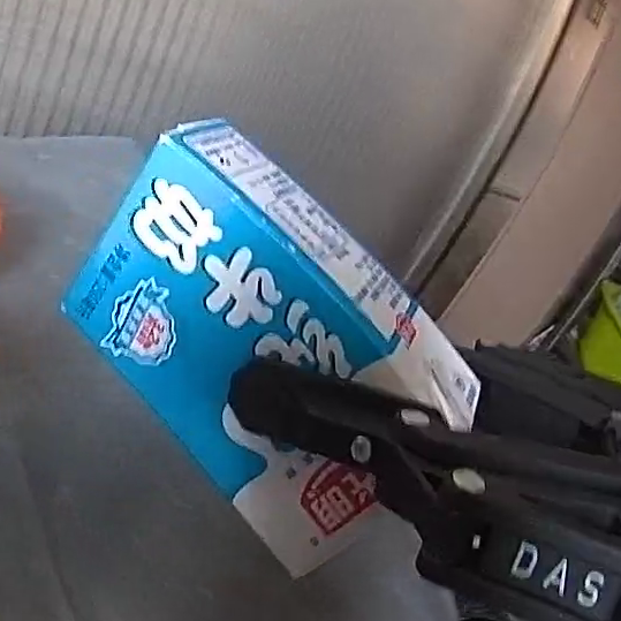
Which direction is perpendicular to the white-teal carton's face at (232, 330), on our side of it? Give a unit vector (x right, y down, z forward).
[-0.29, 0.31, -0.90]
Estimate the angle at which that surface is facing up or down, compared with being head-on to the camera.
21° down
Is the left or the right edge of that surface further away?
left
